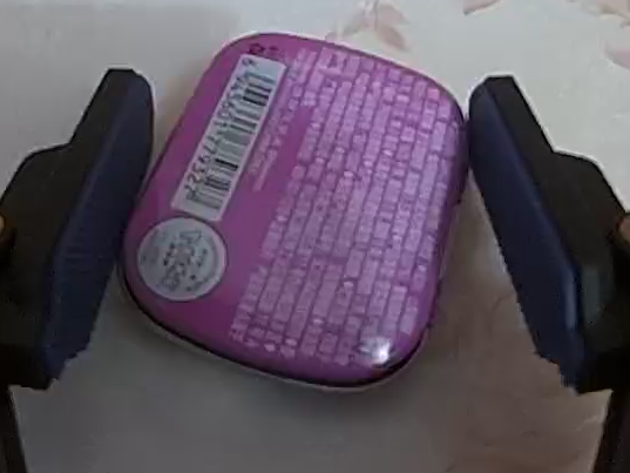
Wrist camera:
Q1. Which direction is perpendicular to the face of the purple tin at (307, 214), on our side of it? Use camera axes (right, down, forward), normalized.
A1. (0.07, -0.33, -0.94)

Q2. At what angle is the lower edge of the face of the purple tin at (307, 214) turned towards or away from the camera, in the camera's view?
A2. Towards by 21°.

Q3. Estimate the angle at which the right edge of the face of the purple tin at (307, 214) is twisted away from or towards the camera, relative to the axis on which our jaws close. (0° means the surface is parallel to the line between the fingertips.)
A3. Away by 2°.

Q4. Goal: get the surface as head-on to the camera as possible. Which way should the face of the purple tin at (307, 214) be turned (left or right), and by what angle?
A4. Turn it left by 4°.

